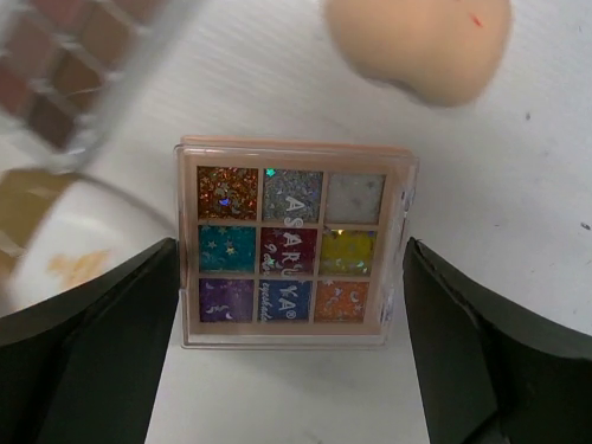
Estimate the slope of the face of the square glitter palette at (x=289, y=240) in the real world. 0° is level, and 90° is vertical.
9°.

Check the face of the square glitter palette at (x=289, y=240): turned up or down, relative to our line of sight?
Down.

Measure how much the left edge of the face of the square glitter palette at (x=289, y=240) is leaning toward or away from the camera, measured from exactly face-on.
2° toward.

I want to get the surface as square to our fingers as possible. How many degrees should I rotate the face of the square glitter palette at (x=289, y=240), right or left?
Turn it 6° left.

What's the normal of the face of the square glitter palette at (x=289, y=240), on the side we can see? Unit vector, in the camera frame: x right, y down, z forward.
x=0.05, y=0.38, z=-0.92

